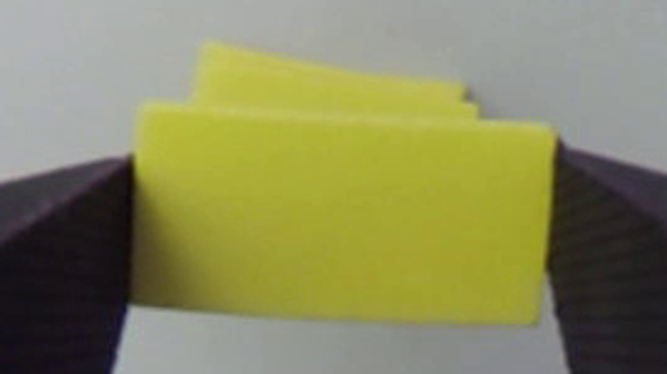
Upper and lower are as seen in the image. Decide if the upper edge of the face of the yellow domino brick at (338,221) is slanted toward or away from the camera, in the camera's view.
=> Toward.
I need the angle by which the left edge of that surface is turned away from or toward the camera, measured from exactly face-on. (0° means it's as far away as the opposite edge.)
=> 0°.
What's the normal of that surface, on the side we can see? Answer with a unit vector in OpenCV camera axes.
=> (0.00, 0.16, -0.99)
